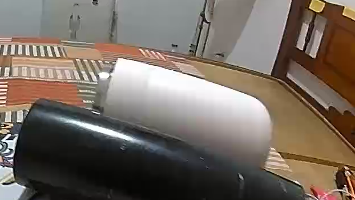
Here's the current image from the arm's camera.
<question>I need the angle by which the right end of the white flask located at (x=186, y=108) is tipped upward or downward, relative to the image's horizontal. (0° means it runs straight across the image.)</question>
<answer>20 degrees downward</answer>
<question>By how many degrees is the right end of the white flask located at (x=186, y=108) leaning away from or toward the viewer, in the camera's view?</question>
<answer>6 degrees away from the viewer</answer>
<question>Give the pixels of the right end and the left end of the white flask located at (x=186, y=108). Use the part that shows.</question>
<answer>(x=272, y=144) and (x=98, y=80)</answer>
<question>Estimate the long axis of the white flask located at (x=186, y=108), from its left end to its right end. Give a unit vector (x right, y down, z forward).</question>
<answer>x=0.95, y=0.30, z=0.07</answer>
